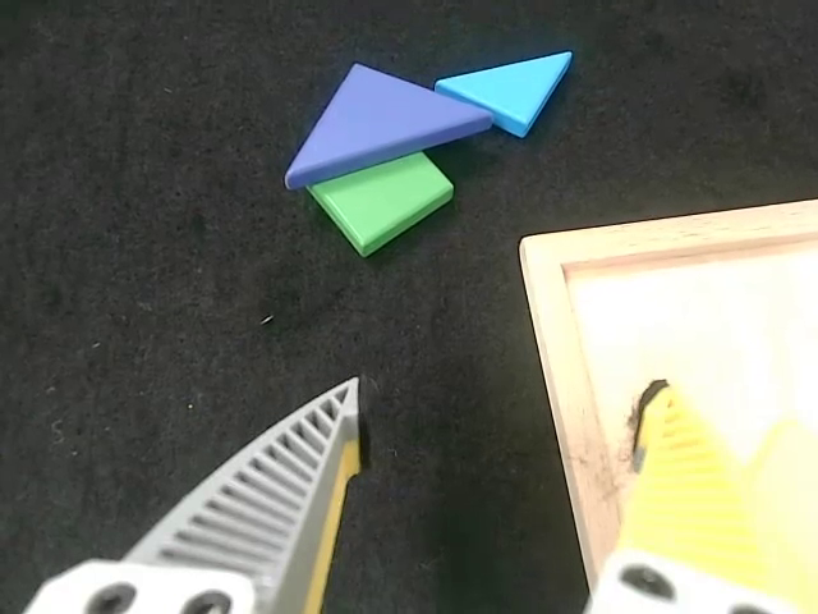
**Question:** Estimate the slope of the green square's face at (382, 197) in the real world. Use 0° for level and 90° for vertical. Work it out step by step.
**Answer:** Normal (right, down, forward): [0.00, -0.30, -0.96]
Up: [-0.01, -0.32, -0.95]
Result: 1°.

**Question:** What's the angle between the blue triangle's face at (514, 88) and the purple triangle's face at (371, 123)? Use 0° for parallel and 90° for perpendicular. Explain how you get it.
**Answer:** Normal (right, down, forward): [0.01, -0.31, -0.95]
Other normal: [0.01, -0.31, -0.95]
Result: 0°.

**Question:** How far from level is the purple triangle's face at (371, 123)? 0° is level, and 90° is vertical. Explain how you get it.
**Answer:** Normal (right, down, forward): [0.01, -0.31, -0.95]
Up: [-0.01, -0.32, -0.95]
Result: 1°.

